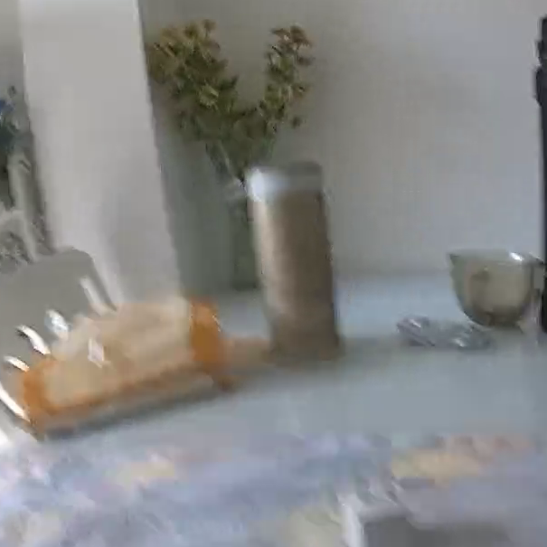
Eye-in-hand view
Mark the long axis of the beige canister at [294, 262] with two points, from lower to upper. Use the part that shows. [307, 361] and [281, 163]
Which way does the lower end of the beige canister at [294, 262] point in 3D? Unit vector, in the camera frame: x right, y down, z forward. x=0.15, y=0.98, z=0.13
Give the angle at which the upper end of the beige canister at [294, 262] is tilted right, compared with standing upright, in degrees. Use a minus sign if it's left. -1
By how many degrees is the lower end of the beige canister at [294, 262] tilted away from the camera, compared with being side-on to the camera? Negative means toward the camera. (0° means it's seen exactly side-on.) 7
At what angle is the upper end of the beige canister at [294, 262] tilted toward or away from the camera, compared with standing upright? away from the camera by 1°
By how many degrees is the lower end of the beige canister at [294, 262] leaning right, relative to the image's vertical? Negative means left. 7
